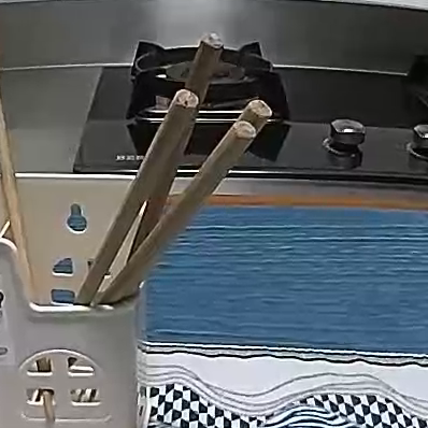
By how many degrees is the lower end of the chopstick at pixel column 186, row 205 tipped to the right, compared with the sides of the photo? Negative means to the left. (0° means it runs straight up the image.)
-38
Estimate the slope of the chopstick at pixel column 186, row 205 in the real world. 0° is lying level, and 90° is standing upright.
55°.
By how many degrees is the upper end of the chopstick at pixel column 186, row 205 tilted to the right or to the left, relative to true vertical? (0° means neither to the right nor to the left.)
26° to the right.
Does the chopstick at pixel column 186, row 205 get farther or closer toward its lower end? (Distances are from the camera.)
Farther.
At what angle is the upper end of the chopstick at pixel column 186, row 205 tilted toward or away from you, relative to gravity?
27° toward me.
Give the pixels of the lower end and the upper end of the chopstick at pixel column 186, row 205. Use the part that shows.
column 106, row 306 and column 265, row 104
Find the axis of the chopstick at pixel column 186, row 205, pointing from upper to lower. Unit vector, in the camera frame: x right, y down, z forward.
(-0.45, 0.51, 0.73)
